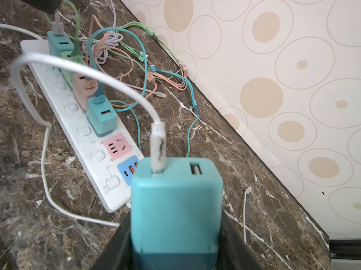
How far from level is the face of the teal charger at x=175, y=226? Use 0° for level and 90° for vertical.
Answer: 51 degrees
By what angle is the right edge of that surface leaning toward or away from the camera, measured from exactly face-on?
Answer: 3 degrees away
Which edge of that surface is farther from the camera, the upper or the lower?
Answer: lower
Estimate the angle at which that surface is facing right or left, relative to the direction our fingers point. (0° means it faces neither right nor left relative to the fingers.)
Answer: 2 degrees right
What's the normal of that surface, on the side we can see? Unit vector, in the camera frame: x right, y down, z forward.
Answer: [0.07, 0.24, -0.97]
